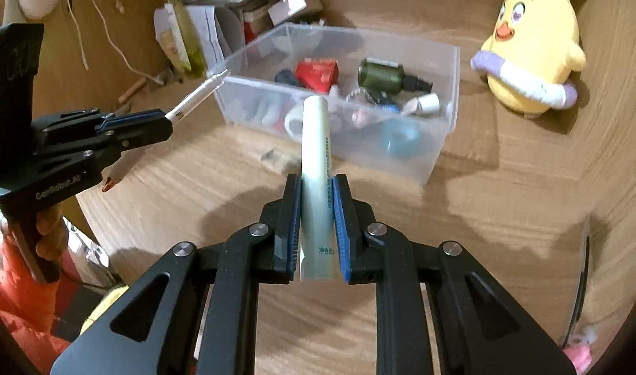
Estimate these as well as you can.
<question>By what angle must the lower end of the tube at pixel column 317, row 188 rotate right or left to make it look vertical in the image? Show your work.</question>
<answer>Ends: lower column 318, row 280; upper column 315, row 95
Result: turn it 1 degree left</answer>
